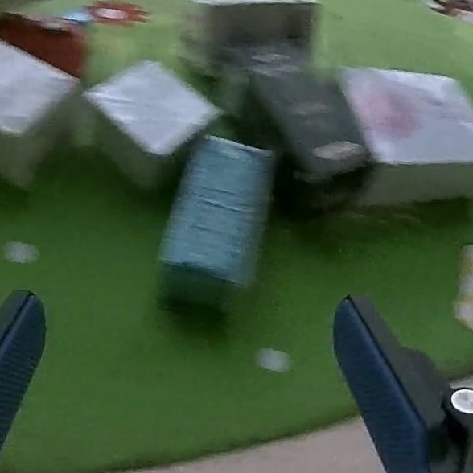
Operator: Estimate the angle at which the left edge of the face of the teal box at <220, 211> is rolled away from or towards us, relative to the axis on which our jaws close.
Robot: towards by 8°
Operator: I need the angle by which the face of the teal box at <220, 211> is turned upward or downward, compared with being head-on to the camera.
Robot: up by 34°
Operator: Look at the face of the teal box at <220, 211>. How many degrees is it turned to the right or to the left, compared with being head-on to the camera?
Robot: right by 14°
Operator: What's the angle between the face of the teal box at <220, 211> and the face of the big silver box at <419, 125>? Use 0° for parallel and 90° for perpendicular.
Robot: 3°
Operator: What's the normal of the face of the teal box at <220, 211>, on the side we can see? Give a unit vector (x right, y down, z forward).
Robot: x=0.23, y=-0.51, z=-0.83
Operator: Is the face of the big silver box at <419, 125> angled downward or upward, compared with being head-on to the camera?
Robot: up
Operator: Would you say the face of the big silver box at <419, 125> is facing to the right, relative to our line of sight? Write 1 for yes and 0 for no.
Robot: 1
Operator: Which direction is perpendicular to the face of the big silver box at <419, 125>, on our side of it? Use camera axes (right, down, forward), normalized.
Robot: x=0.24, y=-0.46, z=-0.85
